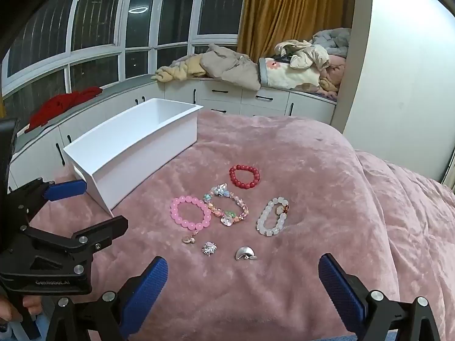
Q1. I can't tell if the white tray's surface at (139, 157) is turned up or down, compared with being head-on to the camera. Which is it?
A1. down

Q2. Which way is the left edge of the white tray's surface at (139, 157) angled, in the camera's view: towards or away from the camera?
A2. towards

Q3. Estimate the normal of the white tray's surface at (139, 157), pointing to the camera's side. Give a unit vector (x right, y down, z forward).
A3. x=0.86, y=0.40, z=-0.31

